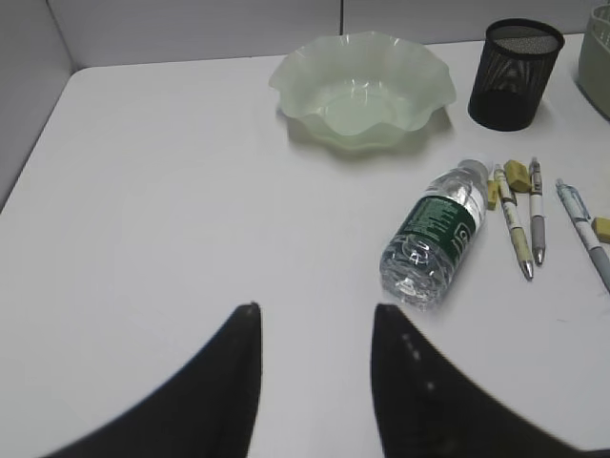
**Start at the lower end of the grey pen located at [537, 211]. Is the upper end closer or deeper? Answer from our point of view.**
Deeper

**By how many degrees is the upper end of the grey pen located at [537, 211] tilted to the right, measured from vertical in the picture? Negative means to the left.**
-2

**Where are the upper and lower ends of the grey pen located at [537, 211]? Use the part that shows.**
[535, 157] and [539, 264]

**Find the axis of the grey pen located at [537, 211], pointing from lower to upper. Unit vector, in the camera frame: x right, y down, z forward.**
[0.29, -0.72, 0.63]

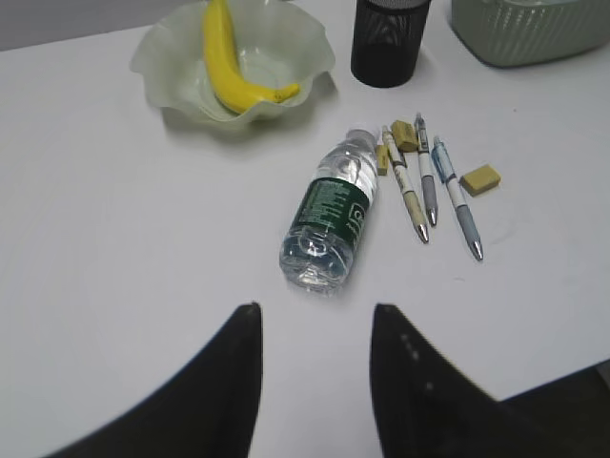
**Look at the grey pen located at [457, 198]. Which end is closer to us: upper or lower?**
Lower

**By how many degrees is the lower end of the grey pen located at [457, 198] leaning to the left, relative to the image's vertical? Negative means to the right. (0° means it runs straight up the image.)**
-21

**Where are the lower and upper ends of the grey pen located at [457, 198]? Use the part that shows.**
[481, 260] and [433, 137]

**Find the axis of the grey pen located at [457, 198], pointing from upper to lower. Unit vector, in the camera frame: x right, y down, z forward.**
[0.12, 0.83, -0.55]

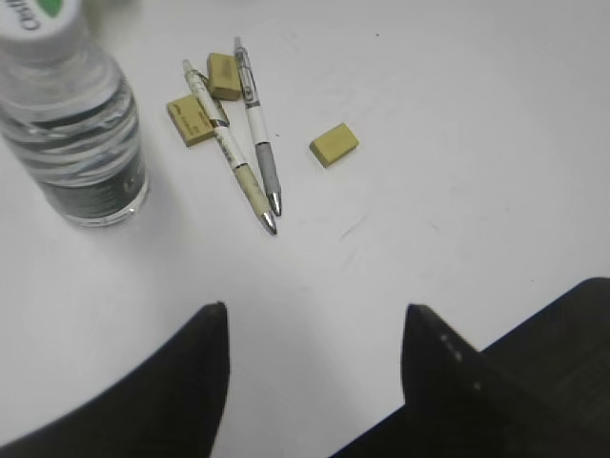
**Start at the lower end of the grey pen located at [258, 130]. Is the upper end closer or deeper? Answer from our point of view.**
Deeper

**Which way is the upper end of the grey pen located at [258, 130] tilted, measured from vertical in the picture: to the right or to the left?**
Left

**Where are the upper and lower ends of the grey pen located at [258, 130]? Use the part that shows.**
[237, 37] and [278, 215]

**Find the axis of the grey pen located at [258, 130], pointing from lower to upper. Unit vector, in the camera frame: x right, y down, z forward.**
[-0.23, -0.94, 0.24]

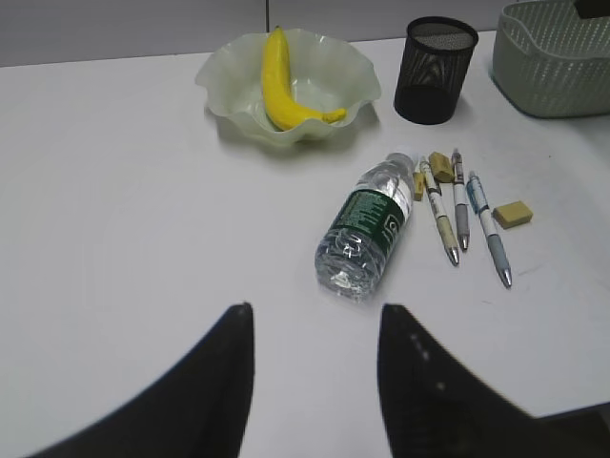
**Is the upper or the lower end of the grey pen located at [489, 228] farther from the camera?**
Upper

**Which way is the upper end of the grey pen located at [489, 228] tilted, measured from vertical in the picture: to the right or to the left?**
Left

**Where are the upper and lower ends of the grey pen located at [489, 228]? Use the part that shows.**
[468, 172] and [510, 287]

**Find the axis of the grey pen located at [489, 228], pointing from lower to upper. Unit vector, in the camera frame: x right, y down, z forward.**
[-0.01, -0.76, 0.65]

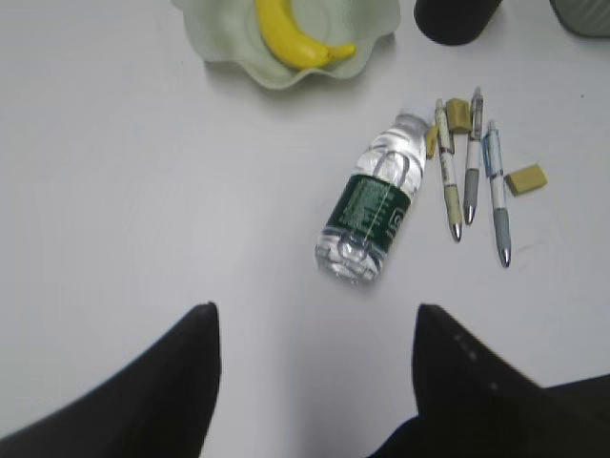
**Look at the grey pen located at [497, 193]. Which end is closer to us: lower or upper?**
Lower

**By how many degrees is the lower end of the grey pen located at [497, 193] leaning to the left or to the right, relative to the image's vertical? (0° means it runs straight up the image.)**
Right by 7°

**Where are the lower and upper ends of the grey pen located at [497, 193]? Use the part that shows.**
[507, 266] and [488, 121]

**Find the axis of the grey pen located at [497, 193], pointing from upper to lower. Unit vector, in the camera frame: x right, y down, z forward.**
[0.02, 0.97, -0.23]

